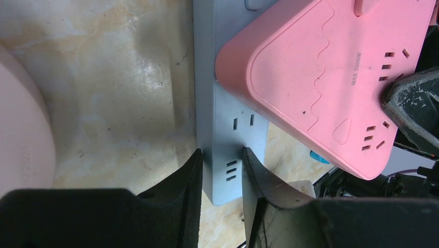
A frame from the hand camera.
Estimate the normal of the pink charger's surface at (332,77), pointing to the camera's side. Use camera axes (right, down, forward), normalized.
x=0.38, y=0.32, z=-0.87
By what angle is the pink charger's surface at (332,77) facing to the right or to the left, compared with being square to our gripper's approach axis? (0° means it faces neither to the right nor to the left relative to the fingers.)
26° to the right
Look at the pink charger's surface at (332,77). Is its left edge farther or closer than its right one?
closer
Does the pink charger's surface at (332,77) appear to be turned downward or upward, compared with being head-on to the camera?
downward
